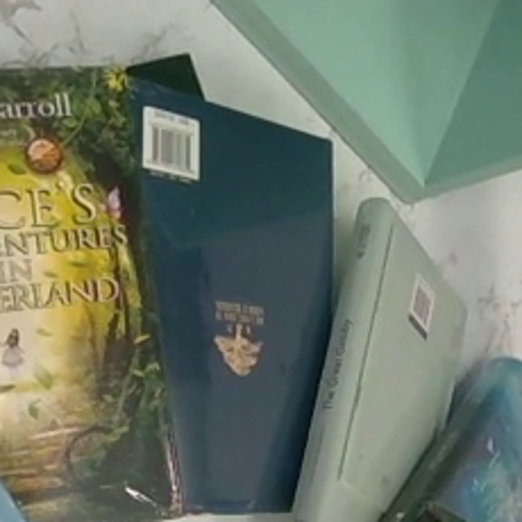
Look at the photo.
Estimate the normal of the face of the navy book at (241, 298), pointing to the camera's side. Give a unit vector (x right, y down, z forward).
(0.67, -0.16, -0.73)
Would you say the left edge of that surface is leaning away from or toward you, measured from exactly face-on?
Toward
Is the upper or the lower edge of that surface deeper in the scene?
Upper
